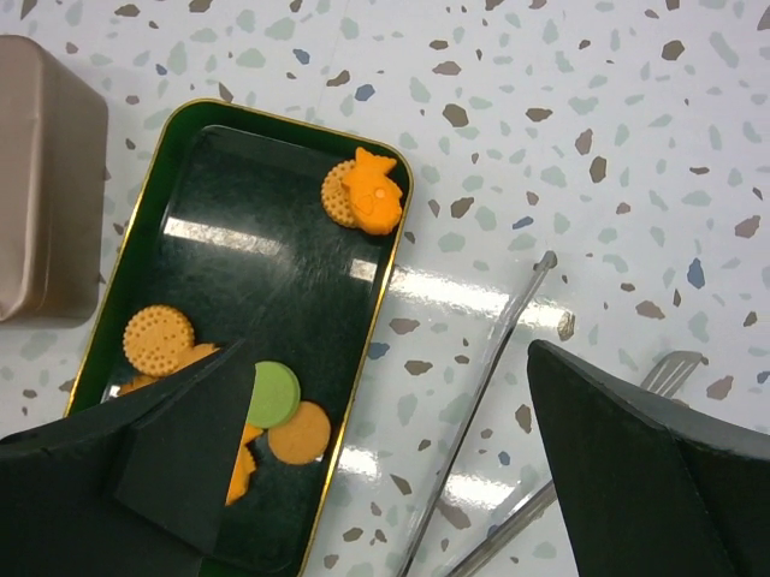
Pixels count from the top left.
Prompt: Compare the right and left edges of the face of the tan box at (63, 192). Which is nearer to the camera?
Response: left

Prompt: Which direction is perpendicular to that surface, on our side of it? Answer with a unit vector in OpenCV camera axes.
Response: x=1.00, y=-0.04, z=-0.04

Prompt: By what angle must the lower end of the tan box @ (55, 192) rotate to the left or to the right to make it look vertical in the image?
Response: turn it 3 degrees right

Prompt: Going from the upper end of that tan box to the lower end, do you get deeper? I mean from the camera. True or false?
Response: false

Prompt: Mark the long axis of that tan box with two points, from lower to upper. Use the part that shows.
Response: (46, 326) and (63, 48)

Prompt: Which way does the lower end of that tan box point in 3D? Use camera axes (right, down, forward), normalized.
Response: x=0.03, y=0.99, z=-0.14

